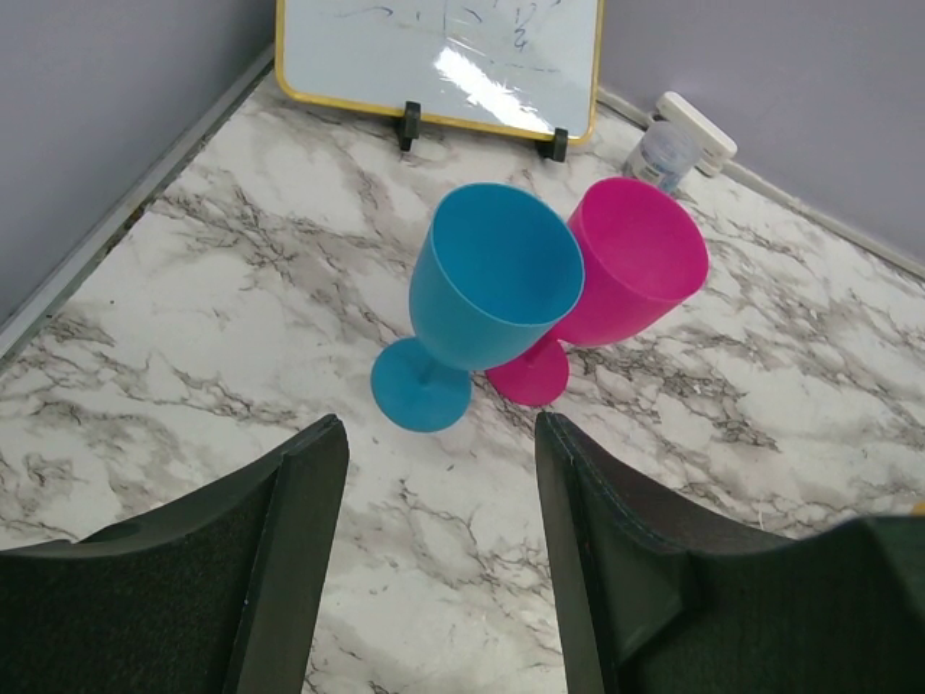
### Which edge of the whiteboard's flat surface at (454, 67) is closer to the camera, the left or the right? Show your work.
Normal (right, down, forward): [0.33, 0.10, -0.94]
Result: Left

